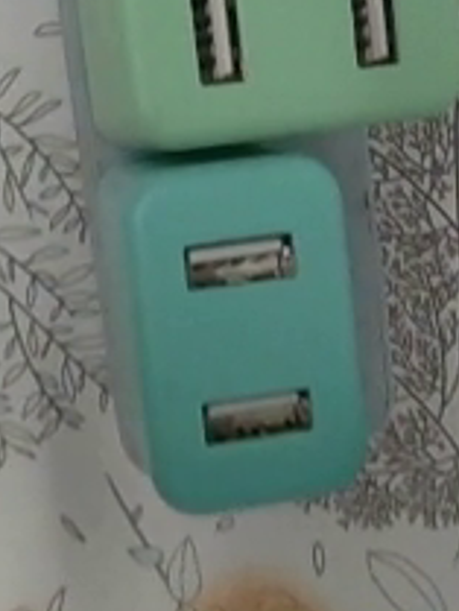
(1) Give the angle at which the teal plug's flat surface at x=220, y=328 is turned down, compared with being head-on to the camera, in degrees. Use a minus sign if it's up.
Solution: 11
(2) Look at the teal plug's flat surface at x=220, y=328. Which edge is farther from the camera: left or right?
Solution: Right
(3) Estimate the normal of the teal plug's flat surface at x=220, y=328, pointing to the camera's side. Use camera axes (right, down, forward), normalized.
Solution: [0.16, 0.16, -0.97]
